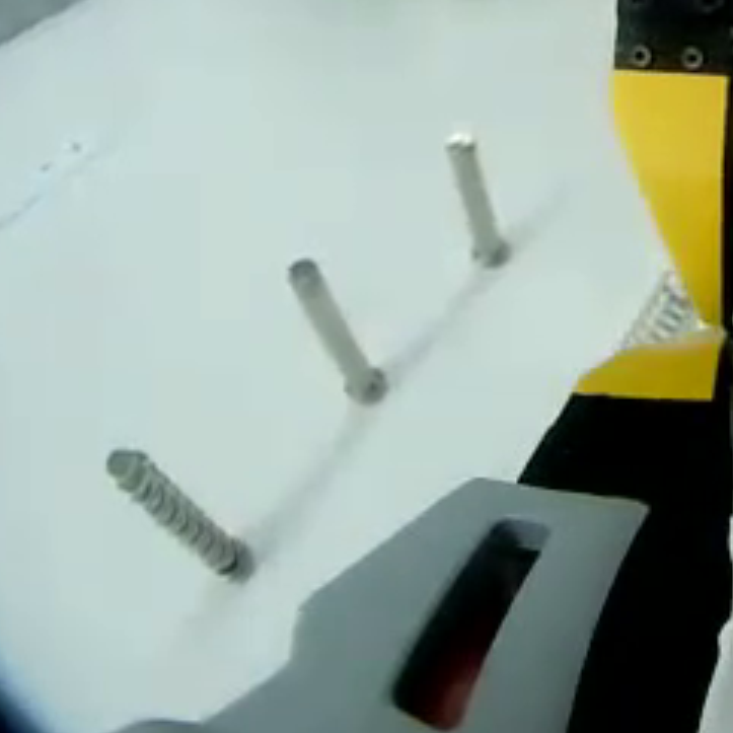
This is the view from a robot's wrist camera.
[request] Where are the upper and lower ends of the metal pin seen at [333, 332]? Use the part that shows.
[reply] [295, 261] and [376, 400]
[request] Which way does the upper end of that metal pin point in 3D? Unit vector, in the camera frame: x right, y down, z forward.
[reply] [-0.36, -0.61, -0.71]
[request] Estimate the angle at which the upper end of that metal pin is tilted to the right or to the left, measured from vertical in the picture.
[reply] 30 degrees left
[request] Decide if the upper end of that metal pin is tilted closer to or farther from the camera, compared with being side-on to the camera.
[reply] Closer
